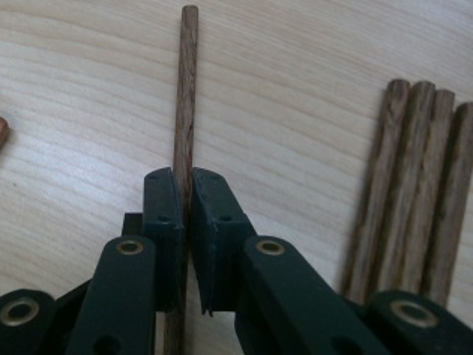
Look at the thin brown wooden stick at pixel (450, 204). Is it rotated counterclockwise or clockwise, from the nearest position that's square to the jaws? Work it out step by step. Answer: Ends: upper (469, 103); lower (434, 302)
Axis, lower to upper (right, down, forward): [0.34, -0.86, 0.39]
Fingers: [-0.24, -0.32, 0.92]
Result: clockwise
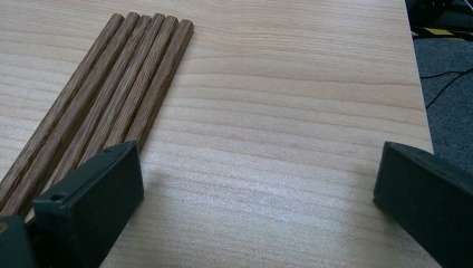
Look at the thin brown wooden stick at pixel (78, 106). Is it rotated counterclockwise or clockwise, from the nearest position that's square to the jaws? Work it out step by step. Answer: Ends: upper (135, 13); lower (11, 217)
Axis, lower to upper (right, down, forward): [0.24, -0.88, 0.41]
Fingers: [-0.01, -0.31, 0.95]
Result: clockwise
